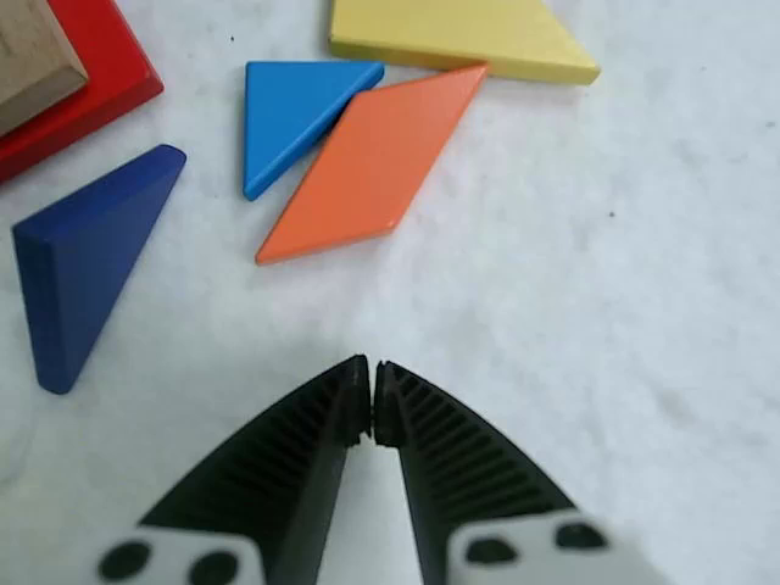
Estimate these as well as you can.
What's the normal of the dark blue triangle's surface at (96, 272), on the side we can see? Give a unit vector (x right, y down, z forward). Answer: [0.91, 0.39, -0.12]
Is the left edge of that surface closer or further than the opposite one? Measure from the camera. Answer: Closer
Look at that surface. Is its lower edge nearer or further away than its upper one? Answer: Further away
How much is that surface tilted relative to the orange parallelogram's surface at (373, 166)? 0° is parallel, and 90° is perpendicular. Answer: 84 degrees
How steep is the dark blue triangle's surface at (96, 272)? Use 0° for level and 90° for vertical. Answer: 85 degrees
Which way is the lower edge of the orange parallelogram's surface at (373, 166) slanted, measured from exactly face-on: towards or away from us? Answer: Towards us
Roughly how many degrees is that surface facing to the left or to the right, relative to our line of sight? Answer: 0 degrees
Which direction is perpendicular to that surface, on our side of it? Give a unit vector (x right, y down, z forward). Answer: [0.03, -0.09, -1.00]
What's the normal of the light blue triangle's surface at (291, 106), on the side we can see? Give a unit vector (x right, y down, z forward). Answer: [-0.02, -0.11, -0.99]
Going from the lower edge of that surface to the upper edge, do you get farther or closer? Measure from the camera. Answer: Farther
